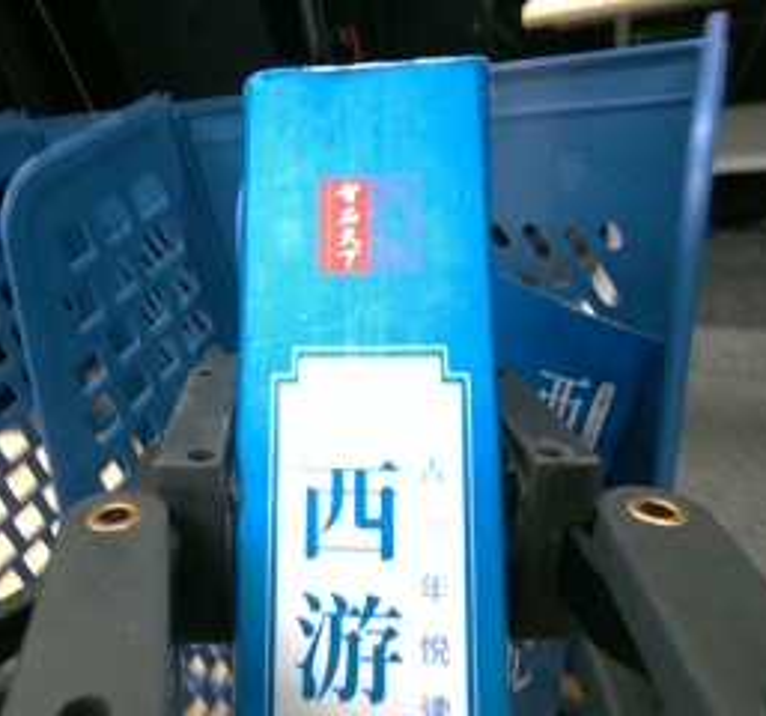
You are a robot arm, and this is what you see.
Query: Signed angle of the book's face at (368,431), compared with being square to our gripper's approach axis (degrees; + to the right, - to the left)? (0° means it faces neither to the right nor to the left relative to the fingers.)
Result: -7
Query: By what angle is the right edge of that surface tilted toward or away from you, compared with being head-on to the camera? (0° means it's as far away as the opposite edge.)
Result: away by 1 degree
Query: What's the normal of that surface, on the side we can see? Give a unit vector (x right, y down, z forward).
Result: (0.03, -0.13, -0.99)
